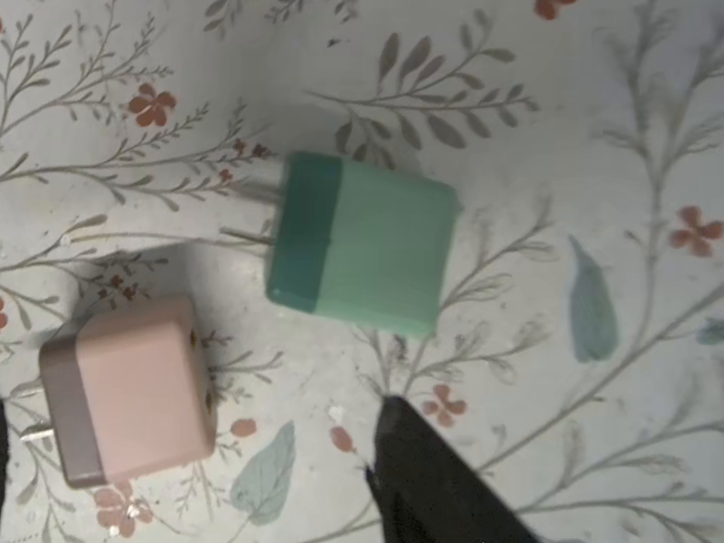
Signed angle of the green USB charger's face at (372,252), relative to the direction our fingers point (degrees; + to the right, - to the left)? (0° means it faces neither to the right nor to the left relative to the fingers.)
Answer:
-6
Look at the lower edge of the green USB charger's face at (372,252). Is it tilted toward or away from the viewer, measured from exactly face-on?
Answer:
away
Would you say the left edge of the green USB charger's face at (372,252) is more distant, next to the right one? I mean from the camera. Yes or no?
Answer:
no
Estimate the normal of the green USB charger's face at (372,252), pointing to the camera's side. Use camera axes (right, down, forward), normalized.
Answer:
(0.24, 0.25, -0.94)
